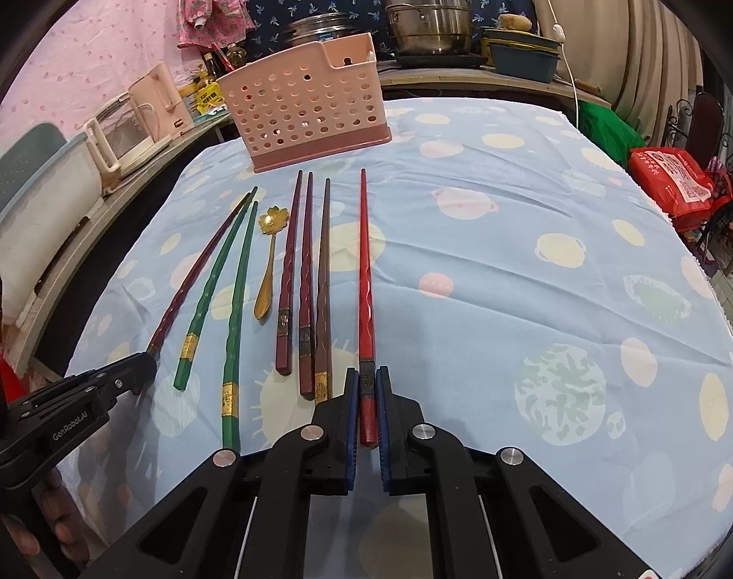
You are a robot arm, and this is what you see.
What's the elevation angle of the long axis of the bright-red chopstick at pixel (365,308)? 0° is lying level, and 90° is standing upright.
3°
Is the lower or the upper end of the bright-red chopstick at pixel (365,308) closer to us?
the lower end
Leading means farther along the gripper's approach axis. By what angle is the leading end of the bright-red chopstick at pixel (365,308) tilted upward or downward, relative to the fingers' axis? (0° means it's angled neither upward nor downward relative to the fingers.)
upward by 35°
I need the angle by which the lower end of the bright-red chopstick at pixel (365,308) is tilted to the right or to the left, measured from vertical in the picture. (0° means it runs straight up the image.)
to the right by 1°
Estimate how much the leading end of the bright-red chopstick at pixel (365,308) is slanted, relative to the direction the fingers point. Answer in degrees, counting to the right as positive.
-2
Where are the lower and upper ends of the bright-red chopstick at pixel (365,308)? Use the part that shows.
(369,448) and (363,169)
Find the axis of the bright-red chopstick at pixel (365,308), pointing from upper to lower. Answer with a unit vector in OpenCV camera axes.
(0.02, 0.73, -0.69)
